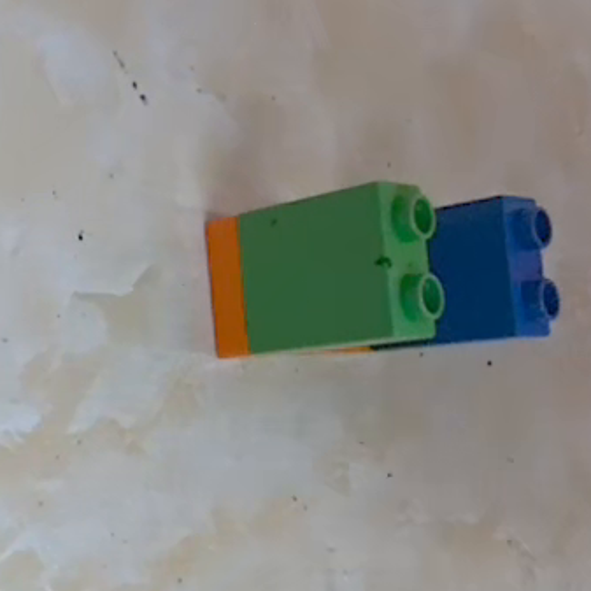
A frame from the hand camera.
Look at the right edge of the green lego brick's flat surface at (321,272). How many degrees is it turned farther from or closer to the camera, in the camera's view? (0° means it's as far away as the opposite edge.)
Closer by 37 degrees.
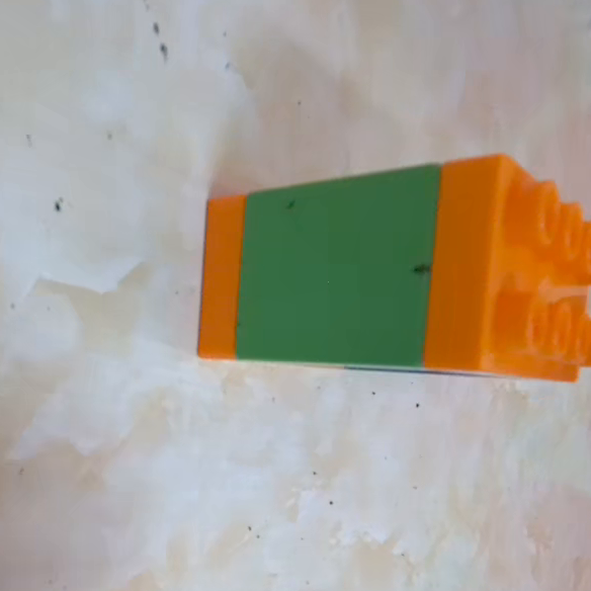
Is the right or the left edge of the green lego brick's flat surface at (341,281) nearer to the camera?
Right.
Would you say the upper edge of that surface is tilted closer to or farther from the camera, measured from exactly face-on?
Farther.
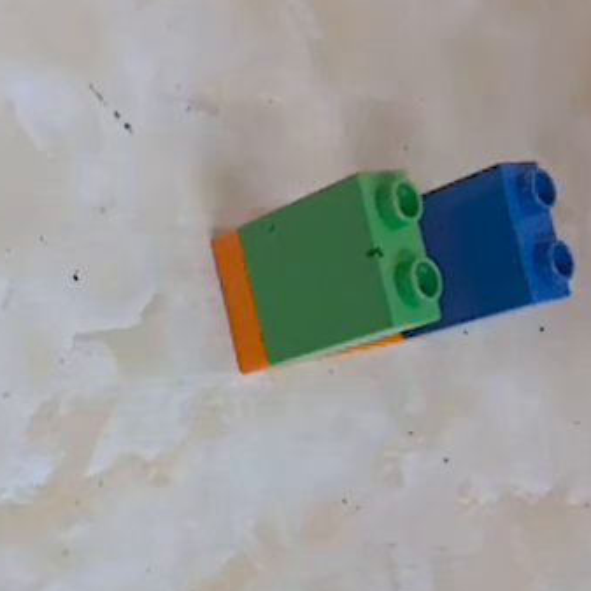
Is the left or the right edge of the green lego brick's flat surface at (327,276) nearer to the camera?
Right.
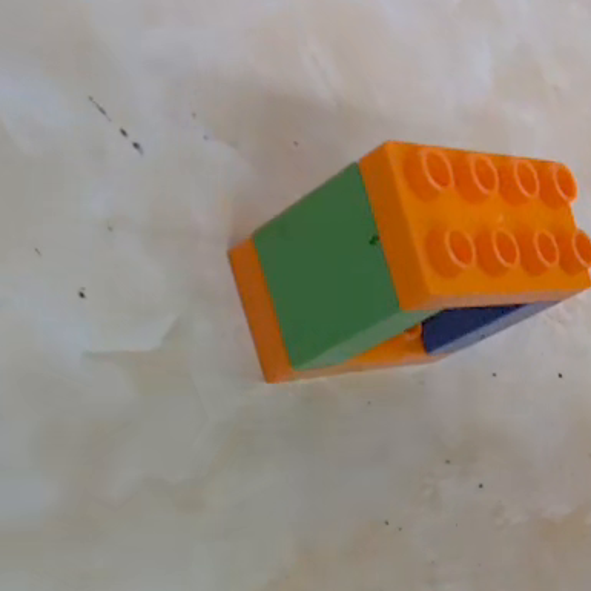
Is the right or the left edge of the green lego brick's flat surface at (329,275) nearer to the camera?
Right.
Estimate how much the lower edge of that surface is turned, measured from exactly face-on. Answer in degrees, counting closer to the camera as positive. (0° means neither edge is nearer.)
-4
